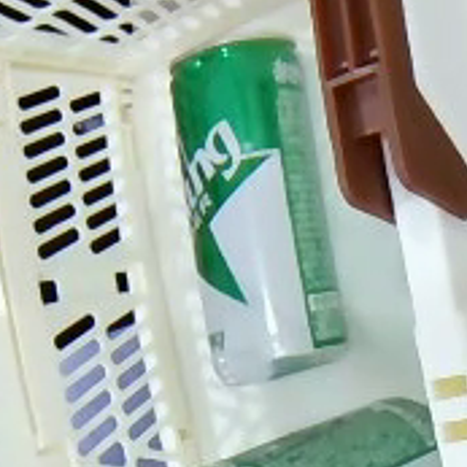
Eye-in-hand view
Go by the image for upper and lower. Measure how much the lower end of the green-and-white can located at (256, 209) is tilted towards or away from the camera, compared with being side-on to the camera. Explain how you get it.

Ends: lower (287, 375); upper (230, 43)
Axis, upper to lower (right, down, forward): (0.20, 0.98, -0.08)
Result: Towards by 6 deg

